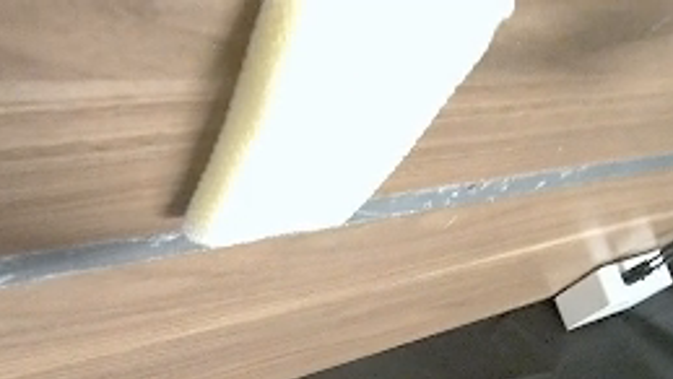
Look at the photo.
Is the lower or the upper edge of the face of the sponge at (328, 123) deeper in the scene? lower
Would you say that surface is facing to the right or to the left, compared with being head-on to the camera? right
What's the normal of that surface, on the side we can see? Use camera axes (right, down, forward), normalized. [0.40, 0.79, -0.47]
